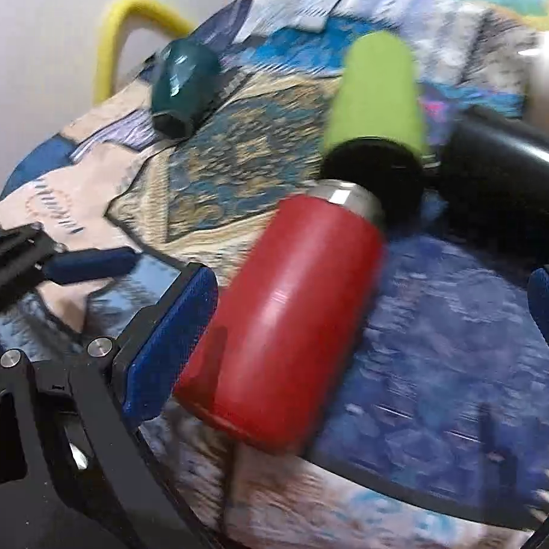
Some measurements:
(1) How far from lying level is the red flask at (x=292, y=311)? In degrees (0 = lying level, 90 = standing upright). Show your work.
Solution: Ends: lower (x=232, y=436); upper (x=355, y=184)
Axis, upper to lower (right, down, forward): (-0.45, 0.81, -0.38)
Up: (-0.29, -0.51, -0.81)
Result: 1°.
